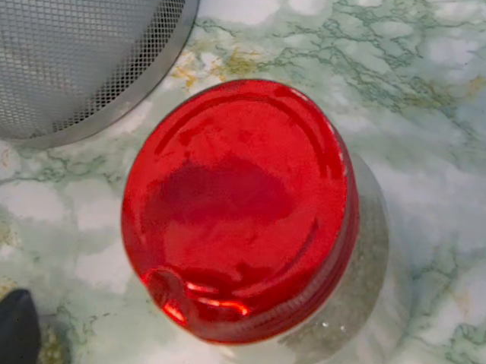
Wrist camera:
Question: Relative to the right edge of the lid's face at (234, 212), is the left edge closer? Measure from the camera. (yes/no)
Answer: no

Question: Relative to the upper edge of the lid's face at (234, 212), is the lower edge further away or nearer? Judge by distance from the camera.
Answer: nearer

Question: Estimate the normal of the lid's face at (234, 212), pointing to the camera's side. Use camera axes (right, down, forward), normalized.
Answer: [-0.33, -0.27, -0.90]

